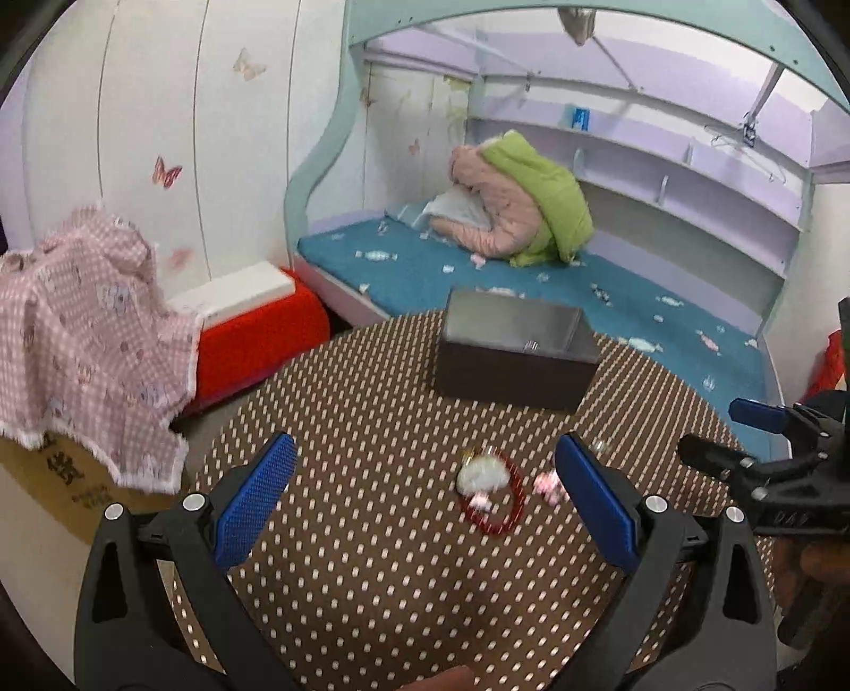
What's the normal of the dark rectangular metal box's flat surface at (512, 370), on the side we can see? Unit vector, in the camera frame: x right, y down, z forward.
x=-0.16, y=0.59, z=-0.79
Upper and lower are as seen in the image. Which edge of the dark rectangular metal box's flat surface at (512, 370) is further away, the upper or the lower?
The lower edge
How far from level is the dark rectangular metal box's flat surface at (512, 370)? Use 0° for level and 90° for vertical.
90 degrees
